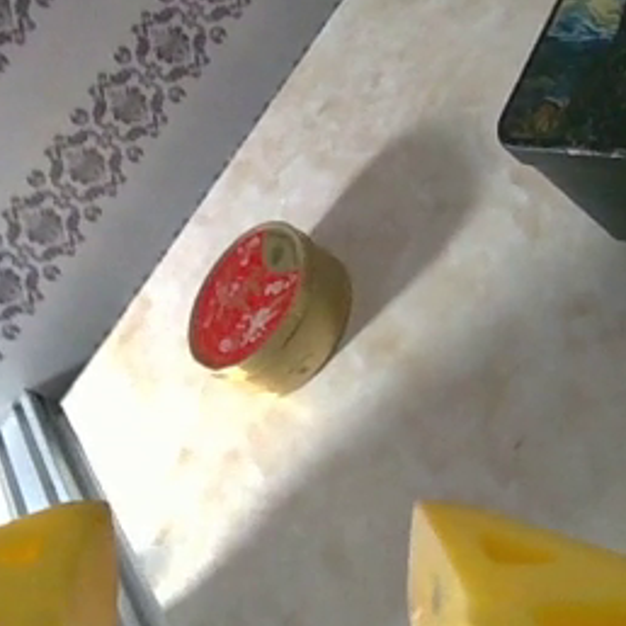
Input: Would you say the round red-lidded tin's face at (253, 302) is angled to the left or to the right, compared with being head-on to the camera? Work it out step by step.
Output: Normal (right, down, forward): (-0.66, -0.44, -0.60)
Result: left
